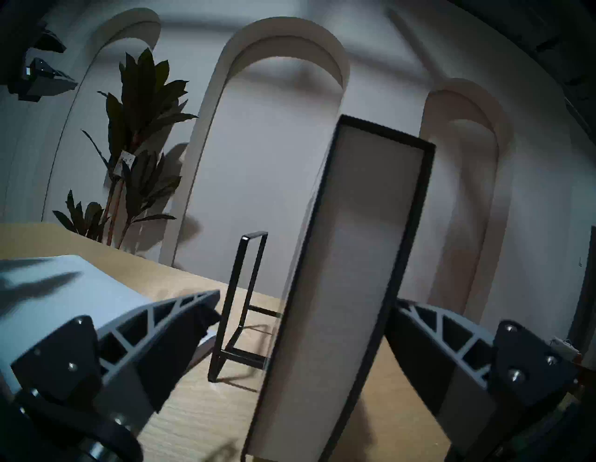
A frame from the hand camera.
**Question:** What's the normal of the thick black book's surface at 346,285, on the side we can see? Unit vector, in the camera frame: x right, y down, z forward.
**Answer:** (0.00, 0.03, -1.00)

